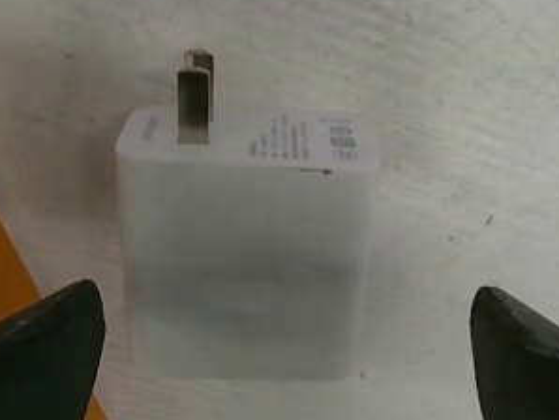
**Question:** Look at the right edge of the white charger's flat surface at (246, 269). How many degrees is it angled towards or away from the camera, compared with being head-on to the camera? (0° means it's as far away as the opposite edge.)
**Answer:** towards the camera by 3°

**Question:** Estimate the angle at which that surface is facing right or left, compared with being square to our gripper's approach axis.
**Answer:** right by 3°

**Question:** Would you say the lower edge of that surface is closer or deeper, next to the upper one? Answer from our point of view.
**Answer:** deeper

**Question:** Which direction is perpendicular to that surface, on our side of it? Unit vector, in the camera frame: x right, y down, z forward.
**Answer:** x=0.00, y=0.46, z=-0.89

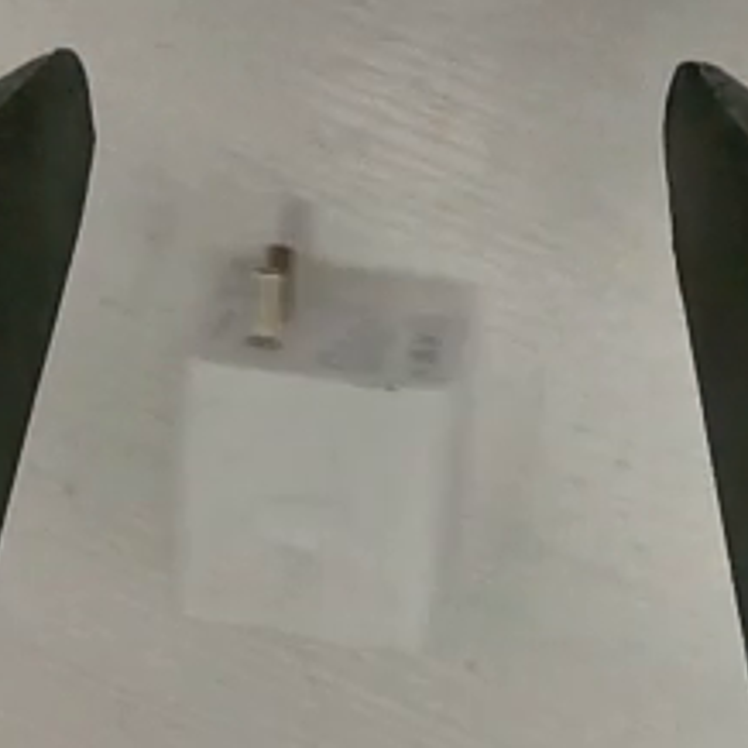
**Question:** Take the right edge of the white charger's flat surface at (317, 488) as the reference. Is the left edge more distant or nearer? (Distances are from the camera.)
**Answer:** more distant

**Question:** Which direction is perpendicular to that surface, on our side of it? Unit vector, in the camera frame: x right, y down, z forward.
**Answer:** x=-0.15, y=0.44, z=-0.89

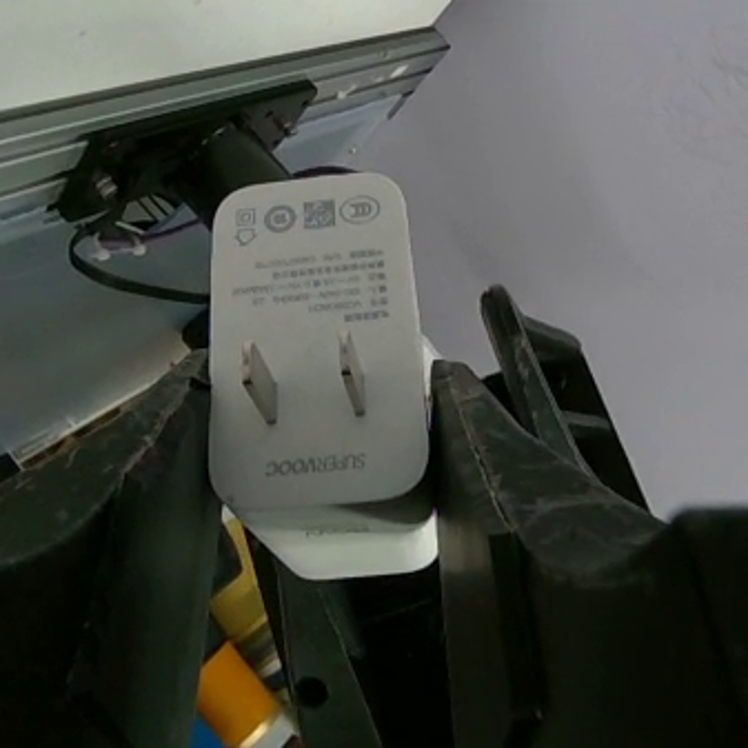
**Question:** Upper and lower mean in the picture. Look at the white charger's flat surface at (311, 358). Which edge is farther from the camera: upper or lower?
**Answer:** the upper edge

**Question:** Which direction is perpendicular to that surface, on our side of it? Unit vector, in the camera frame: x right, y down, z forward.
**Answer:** x=-0.05, y=-0.31, z=-0.95

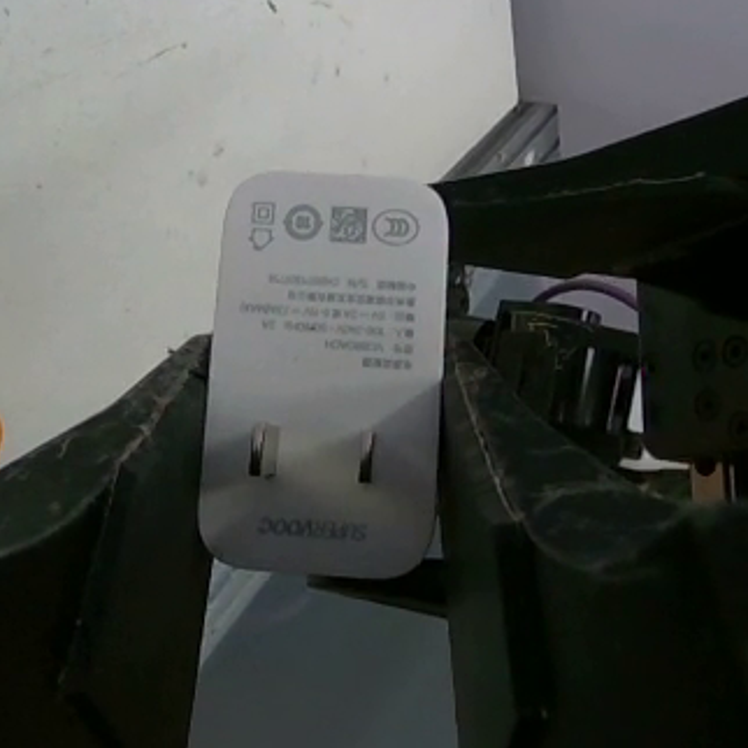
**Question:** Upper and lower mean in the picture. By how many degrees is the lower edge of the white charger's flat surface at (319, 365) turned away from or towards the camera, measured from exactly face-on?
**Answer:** towards the camera by 7°

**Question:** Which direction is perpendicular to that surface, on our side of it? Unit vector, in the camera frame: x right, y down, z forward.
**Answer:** x=0.03, y=-0.12, z=-0.99

